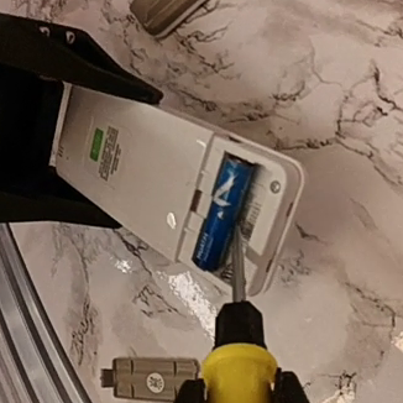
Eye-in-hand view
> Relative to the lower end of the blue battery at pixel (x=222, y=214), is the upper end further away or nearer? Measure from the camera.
Nearer
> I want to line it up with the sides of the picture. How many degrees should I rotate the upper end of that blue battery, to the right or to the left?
Turn it 17° left
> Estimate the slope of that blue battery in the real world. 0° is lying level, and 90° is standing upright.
19°
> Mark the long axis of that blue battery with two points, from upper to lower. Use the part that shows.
(x=240, y=158) and (x=204, y=270)
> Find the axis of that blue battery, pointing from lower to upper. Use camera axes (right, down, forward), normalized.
[0.28, -0.93, -0.25]
